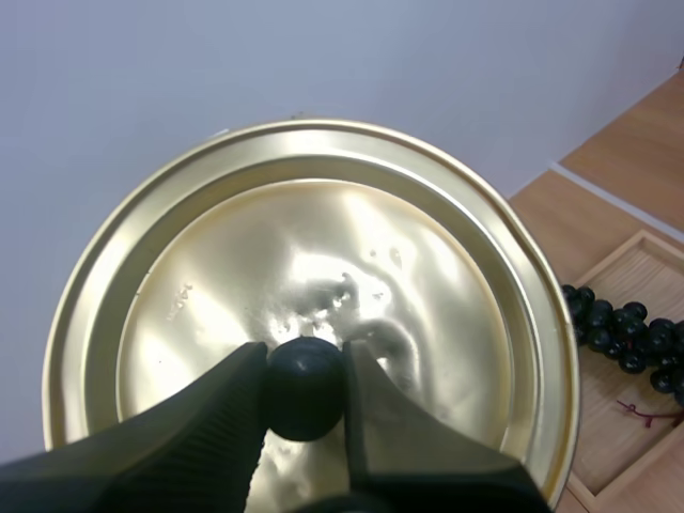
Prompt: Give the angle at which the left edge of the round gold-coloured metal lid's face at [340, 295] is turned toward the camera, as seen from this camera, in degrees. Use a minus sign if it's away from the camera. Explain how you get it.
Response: Normal (right, down, forward): [-0.04, -0.13, -0.99]
Result: -3

